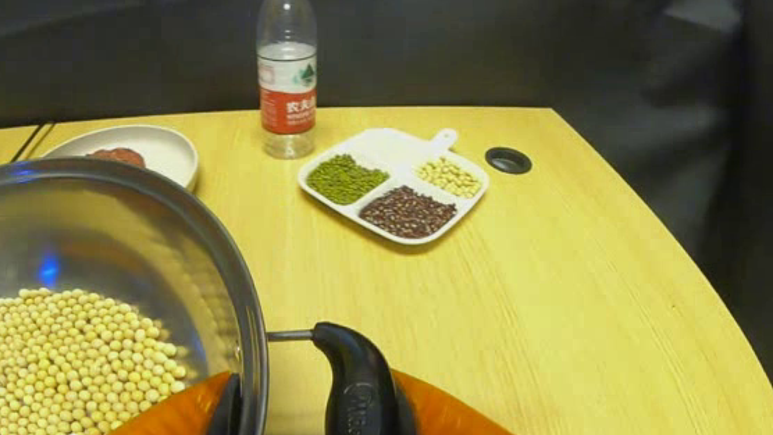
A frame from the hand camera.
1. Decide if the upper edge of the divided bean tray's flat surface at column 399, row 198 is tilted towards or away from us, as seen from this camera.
Away.
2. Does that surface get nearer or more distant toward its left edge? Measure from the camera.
Nearer.
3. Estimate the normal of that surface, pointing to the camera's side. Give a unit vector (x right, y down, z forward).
[0.09, -0.72, -0.69]
